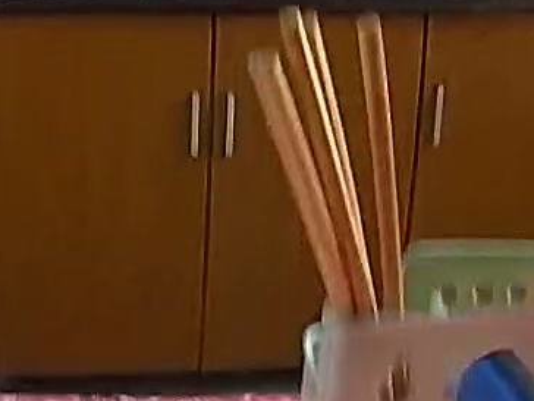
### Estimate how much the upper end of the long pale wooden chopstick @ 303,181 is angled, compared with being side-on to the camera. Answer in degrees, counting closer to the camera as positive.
38

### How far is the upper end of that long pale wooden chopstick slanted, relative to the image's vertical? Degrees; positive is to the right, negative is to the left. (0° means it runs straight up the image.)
-18

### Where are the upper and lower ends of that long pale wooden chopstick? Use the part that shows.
259,50 and 344,312

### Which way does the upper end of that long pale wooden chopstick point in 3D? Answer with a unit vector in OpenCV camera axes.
[-0.27, -0.74, -0.61]

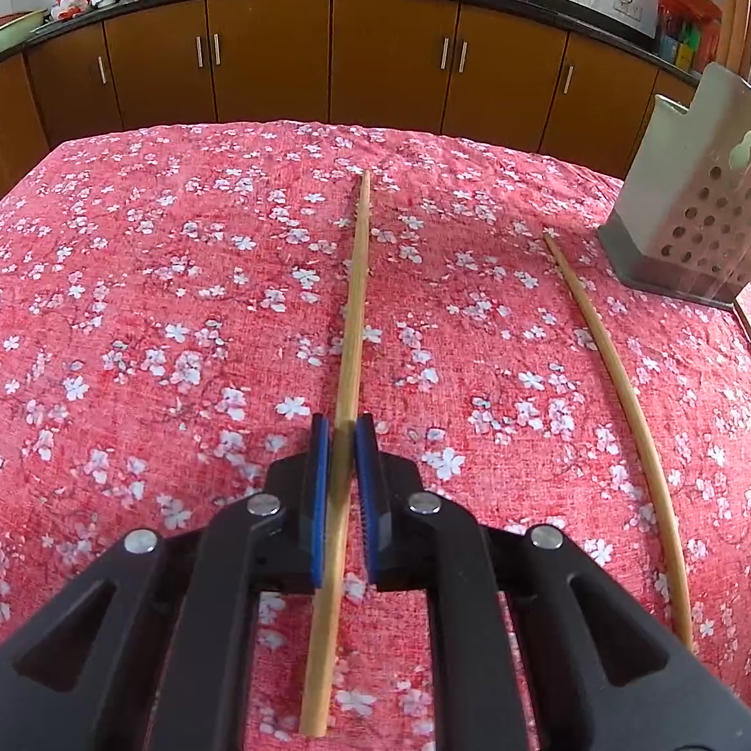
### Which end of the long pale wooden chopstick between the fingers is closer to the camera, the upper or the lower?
Lower

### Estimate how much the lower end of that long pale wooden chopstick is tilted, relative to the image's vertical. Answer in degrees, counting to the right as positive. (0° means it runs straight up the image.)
-5

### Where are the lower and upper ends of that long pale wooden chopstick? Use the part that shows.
313,738 and 366,170

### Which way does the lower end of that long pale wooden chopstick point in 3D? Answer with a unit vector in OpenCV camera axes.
[-0.04, 0.84, -0.54]

